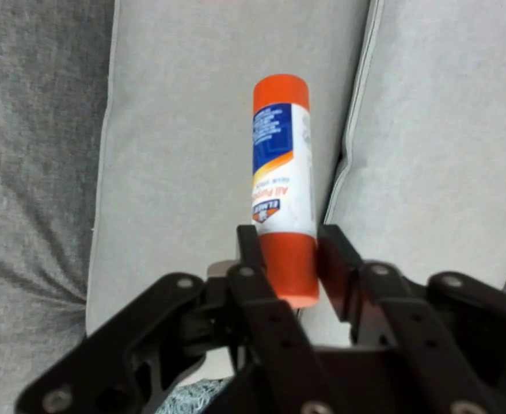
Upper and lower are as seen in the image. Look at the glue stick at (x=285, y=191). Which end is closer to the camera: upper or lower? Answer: Lower.
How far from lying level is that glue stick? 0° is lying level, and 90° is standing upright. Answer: 44 deg.
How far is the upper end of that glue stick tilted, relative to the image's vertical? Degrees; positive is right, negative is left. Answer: -3
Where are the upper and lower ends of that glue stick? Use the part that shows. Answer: (x=278, y=74) and (x=292, y=307)
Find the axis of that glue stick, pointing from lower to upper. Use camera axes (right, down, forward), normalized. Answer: [-0.02, -0.91, 0.42]
